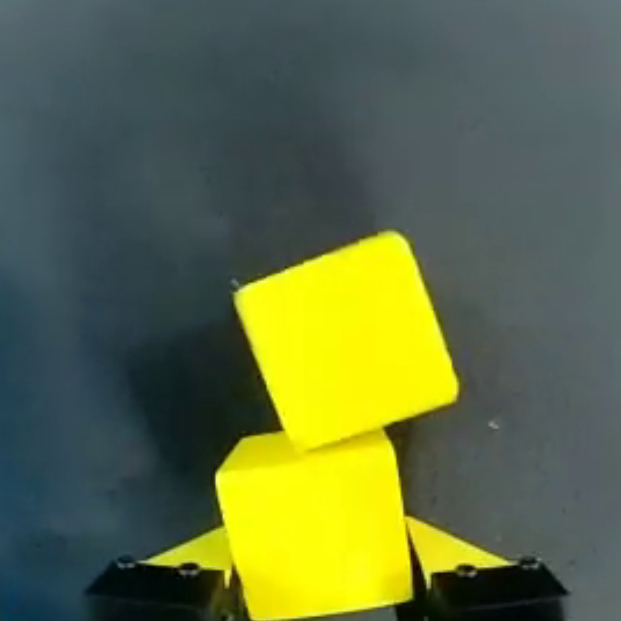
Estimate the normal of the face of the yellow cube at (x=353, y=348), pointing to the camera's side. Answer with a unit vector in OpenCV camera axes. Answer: [-0.07, 0.10, -0.99]
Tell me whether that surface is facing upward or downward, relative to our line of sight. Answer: downward
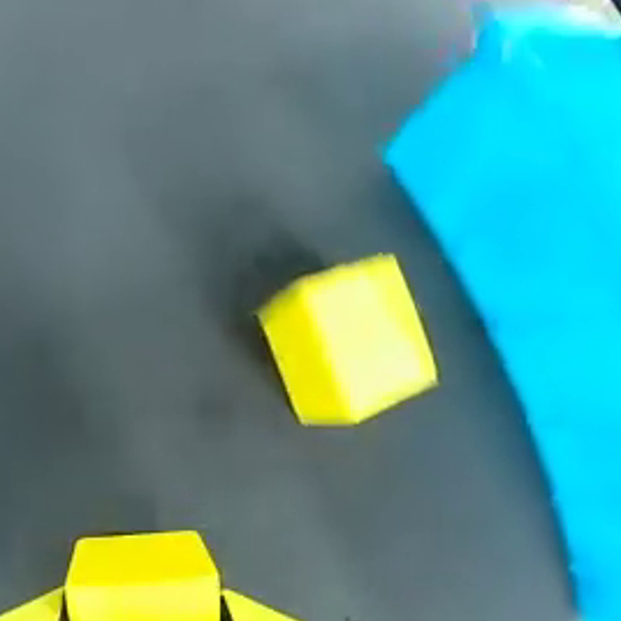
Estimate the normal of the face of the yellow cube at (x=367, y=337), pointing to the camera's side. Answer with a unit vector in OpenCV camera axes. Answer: [0.39, -0.21, -0.90]
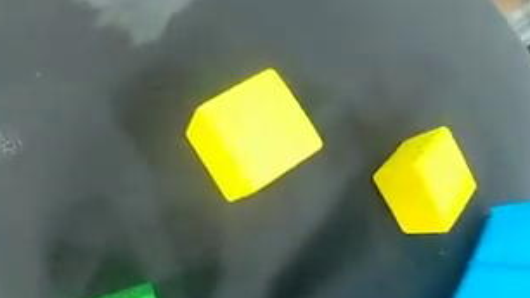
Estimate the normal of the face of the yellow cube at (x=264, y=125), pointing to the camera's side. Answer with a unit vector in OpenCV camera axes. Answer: [0.32, -0.21, -0.92]
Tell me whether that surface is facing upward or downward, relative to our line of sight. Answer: upward
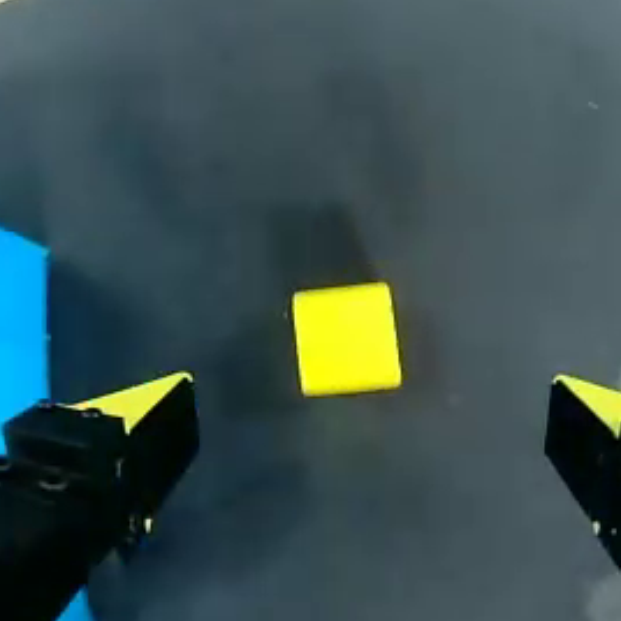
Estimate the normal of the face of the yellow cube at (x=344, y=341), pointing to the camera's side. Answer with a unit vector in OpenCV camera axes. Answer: [-0.12, 0.01, -0.99]
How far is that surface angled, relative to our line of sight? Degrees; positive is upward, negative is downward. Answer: -5
